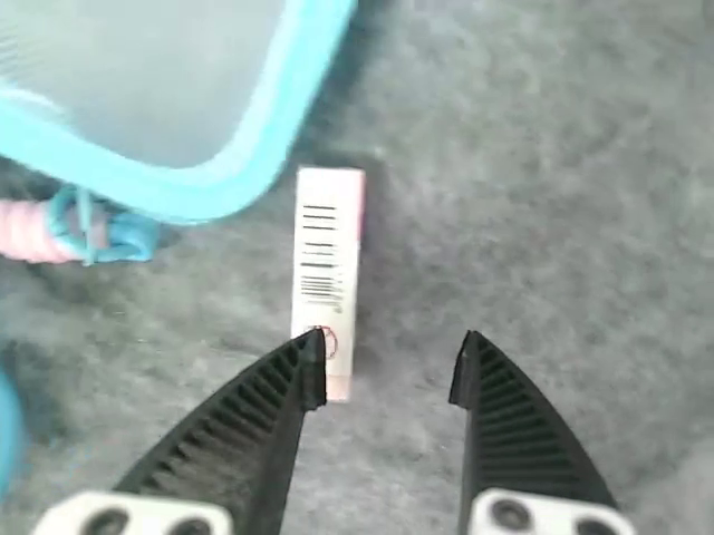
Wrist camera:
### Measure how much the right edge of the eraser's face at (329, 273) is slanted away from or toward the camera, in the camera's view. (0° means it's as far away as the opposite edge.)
6 degrees toward

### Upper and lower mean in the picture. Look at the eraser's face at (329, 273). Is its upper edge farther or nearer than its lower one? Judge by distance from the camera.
nearer

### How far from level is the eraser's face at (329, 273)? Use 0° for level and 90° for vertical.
6 degrees

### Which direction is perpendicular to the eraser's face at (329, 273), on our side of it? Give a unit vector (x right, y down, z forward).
x=-0.05, y=0.24, z=-0.97

